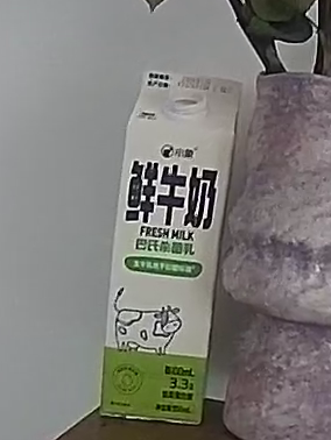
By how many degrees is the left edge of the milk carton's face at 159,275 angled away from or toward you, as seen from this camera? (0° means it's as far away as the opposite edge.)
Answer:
6 degrees away
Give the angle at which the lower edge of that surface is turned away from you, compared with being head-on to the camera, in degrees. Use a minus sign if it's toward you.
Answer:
9
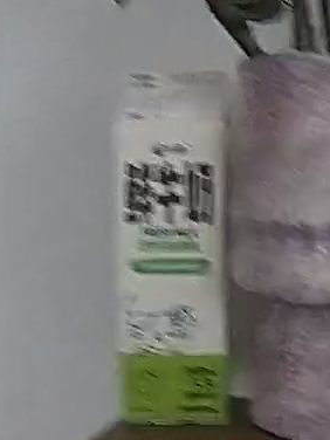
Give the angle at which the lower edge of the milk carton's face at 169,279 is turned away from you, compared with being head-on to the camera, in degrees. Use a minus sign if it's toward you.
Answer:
8
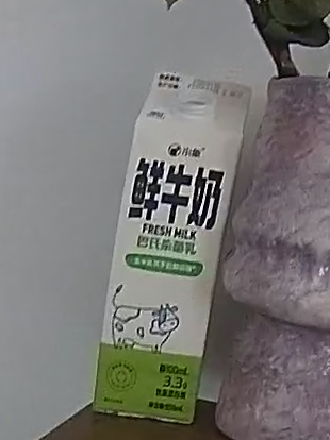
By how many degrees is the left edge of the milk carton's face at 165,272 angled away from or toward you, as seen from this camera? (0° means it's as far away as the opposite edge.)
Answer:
5 degrees away
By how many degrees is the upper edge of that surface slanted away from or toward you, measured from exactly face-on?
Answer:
8 degrees toward
